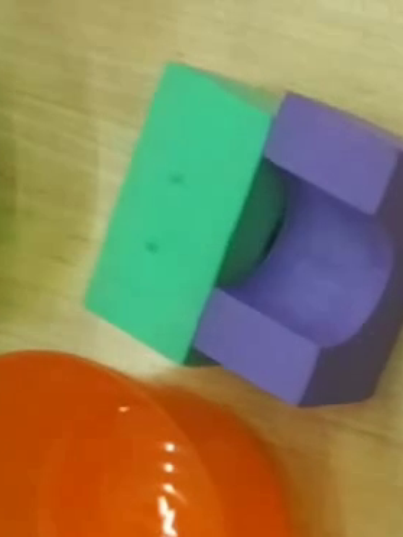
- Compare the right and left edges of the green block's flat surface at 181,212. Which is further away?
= Left.
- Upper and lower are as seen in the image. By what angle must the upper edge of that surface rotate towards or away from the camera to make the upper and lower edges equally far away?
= Turn it towards the camera by 4 degrees.
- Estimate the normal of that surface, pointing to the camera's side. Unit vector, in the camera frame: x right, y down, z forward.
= x=-0.61, y=-0.02, z=-0.80
